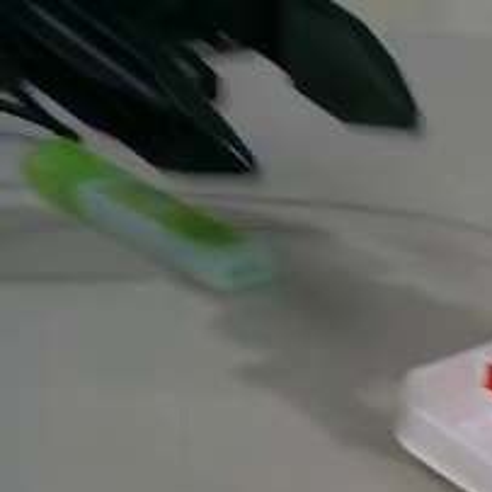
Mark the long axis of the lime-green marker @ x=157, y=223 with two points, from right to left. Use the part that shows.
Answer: x=270, y=281 and x=25, y=155
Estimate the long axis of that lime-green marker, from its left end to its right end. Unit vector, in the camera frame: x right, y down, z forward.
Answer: (0.64, 0.31, -0.70)
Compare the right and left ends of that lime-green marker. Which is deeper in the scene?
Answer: Left.
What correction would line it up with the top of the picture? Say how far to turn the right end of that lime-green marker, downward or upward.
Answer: Turn it up by 27°.
